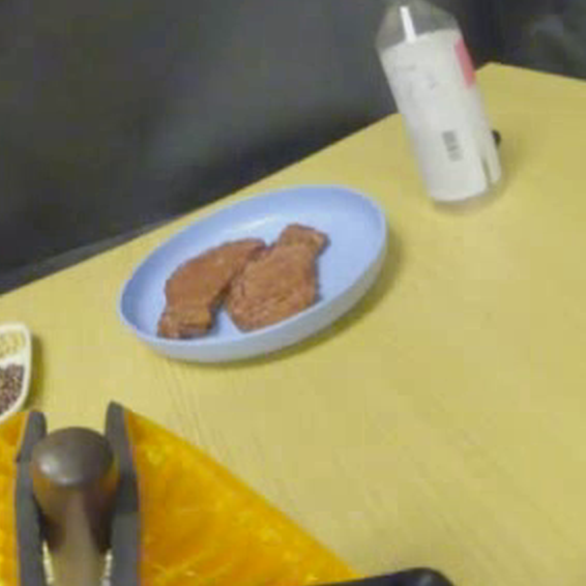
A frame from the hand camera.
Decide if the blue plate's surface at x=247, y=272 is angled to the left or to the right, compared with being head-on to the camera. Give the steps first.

Normal (right, down, forward): (-0.29, -0.74, -0.60)
Result: To the left

